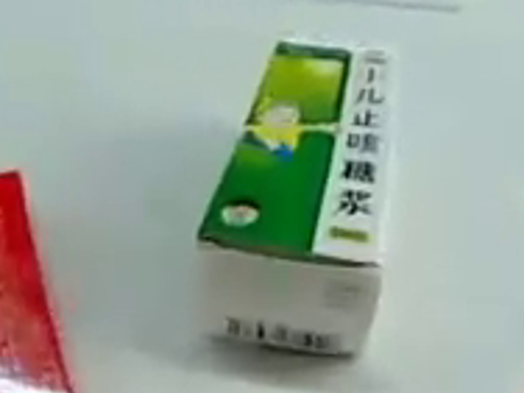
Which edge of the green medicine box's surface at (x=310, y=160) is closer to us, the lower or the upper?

Lower.

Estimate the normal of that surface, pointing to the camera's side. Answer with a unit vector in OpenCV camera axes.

[0.02, -0.70, -0.71]

